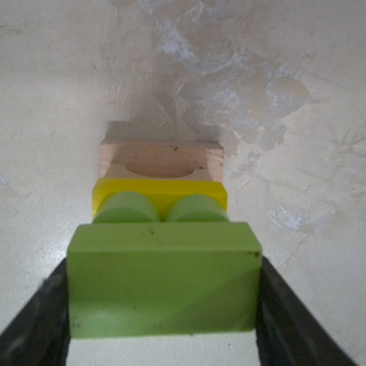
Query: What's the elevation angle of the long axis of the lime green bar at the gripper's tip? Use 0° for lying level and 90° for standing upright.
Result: 1 degree.
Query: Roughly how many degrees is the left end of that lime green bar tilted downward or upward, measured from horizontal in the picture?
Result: Downward by 1 degree.
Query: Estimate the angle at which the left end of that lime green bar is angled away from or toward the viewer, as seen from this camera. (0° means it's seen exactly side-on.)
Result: Toward the viewer by 3 degrees.
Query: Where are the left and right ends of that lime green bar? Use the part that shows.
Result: column 63, row 283 and column 266, row 279
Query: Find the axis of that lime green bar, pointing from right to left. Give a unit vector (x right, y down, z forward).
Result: x=-0.99, y=0.01, z=-0.12
